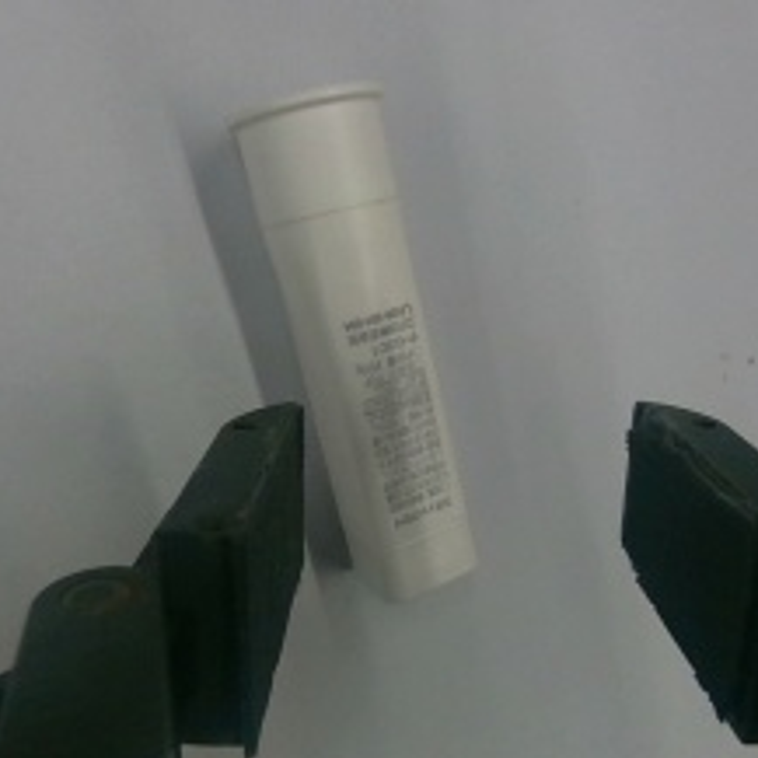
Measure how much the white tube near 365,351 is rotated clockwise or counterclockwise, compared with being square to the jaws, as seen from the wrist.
counterclockwise by 13°
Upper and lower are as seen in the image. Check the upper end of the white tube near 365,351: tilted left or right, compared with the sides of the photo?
left
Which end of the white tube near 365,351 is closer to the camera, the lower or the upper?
upper
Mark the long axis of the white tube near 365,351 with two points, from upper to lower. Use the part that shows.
301,95 and 425,593
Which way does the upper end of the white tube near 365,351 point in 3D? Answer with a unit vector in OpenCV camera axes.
[-0.23, -0.94, -0.25]
